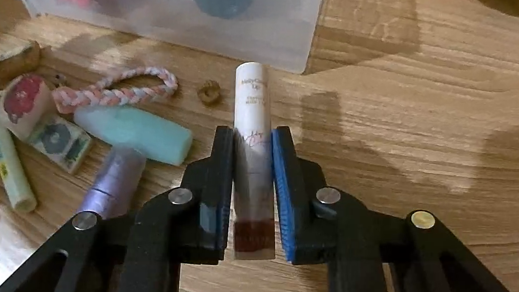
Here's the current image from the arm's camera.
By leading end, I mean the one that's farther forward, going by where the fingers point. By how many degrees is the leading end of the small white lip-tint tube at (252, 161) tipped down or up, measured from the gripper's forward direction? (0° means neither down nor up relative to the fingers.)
Up by 35°.
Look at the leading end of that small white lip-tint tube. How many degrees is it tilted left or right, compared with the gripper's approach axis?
Left by 1°.
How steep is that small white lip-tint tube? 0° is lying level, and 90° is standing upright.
1°.
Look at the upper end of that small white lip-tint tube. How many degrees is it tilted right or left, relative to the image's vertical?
Left by 1°.
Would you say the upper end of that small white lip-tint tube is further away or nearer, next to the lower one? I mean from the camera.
Further away.
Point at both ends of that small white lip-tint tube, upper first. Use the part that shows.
(250, 62) and (254, 260)
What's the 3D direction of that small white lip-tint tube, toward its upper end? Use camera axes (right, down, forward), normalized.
[-0.03, -0.91, 0.41]
